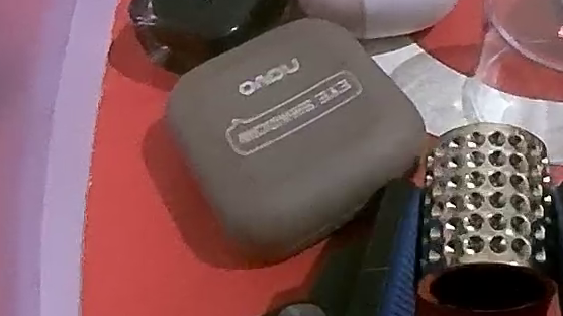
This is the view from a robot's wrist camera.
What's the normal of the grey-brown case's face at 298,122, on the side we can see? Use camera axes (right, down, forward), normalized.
x=-0.15, y=-0.53, z=-0.83
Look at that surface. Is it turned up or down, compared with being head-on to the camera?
Up.
